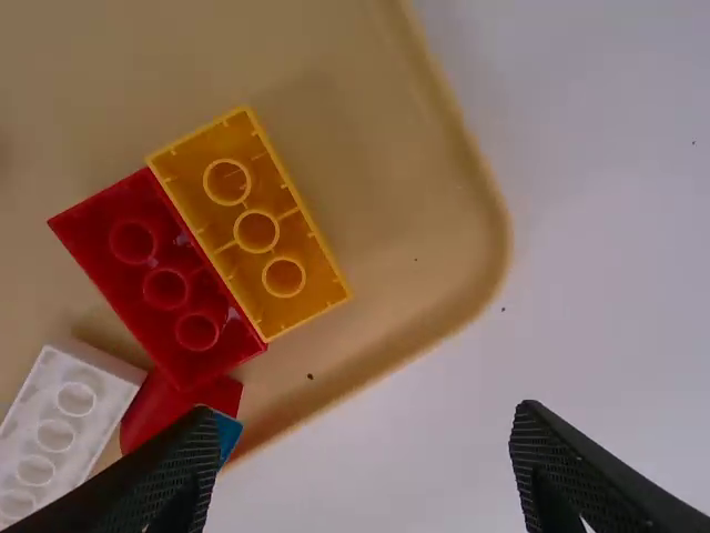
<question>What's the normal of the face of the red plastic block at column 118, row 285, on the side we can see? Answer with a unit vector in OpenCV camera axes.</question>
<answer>[0.24, 0.14, -0.96]</answer>
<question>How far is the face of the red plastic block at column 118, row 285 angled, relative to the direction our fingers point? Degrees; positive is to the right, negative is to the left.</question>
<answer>16</answer>
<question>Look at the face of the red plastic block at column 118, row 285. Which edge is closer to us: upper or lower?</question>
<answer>upper</answer>
